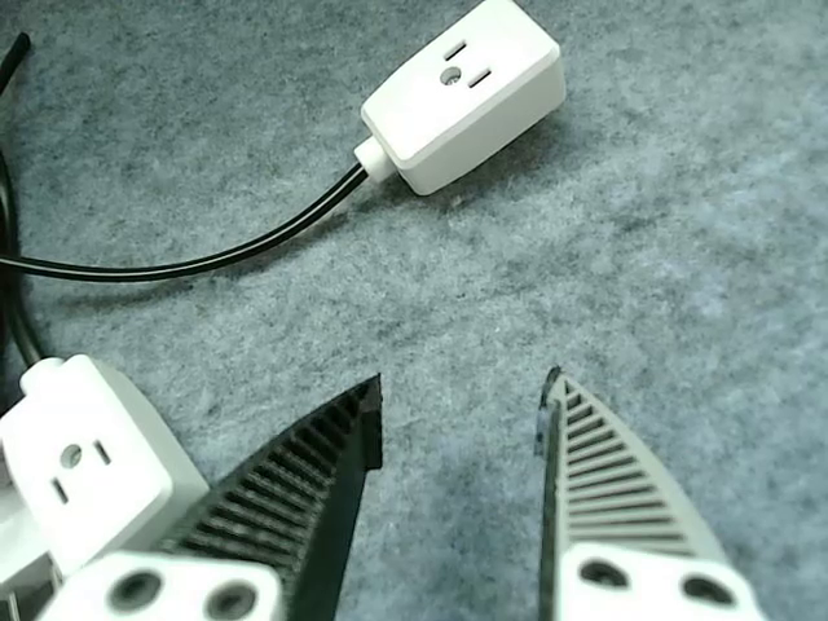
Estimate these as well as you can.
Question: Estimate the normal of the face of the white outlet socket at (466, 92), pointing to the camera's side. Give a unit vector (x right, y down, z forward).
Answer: [-0.34, -0.29, -0.89]

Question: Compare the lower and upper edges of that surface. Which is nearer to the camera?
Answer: the lower edge

